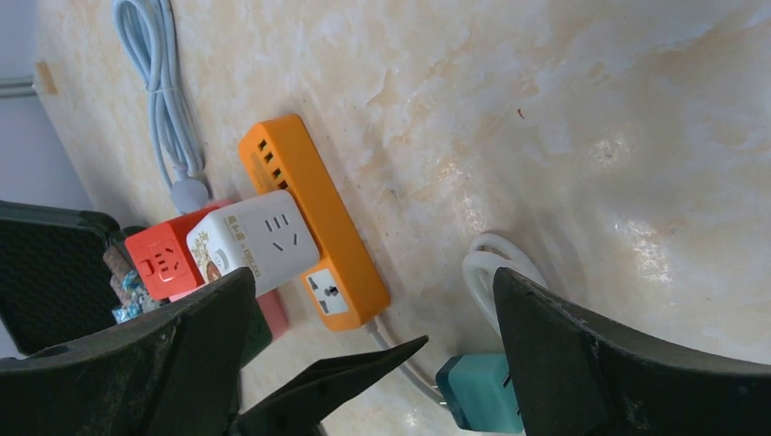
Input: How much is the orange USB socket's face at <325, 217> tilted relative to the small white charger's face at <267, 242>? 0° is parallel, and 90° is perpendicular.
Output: 7 deg
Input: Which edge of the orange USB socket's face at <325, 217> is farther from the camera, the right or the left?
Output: the right edge
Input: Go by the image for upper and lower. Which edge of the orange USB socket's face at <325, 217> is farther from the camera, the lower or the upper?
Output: the upper edge
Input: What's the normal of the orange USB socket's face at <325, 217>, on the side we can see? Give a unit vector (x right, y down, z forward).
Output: x=0.58, y=-0.26, z=-0.77
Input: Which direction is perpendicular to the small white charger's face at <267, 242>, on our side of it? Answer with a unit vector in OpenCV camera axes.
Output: x=0.65, y=-0.31, z=-0.69
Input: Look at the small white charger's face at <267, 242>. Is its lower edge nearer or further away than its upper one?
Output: nearer
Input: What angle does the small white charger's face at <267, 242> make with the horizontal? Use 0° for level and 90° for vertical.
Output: 88 deg
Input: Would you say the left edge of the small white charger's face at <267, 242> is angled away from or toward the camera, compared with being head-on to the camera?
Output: toward the camera
